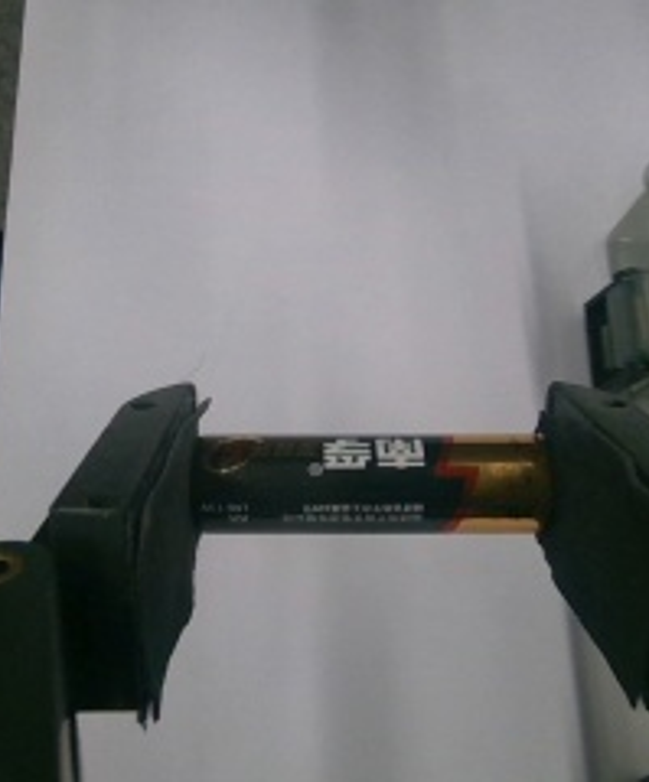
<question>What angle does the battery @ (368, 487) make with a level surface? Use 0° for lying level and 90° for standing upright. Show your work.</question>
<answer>Ends: right (550, 486); left (193, 487)
Axis, left to right (right, down, forward): [1.00, 0.00, 0.06]
Up: [0.03, -0.27, -0.96]
Result: 1 degree</answer>
